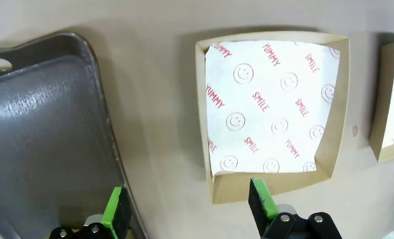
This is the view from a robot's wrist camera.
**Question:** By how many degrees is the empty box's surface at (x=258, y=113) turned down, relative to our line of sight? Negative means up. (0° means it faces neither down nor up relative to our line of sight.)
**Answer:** 22

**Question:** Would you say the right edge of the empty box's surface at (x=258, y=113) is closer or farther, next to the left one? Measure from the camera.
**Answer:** farther

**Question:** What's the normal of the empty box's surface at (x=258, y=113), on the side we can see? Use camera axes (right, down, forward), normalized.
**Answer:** x=0.07, y=0.38, z=-0.92

